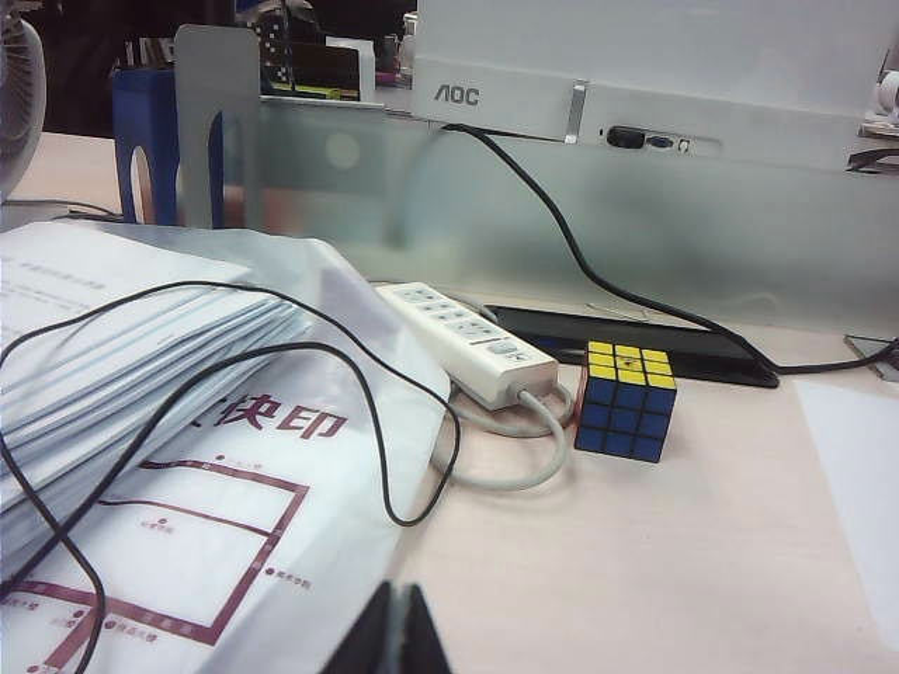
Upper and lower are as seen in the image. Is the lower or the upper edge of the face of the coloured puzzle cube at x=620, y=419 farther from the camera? the lower edge
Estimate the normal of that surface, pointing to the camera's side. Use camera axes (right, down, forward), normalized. x=-0.17, y=0.42, z=-0.89
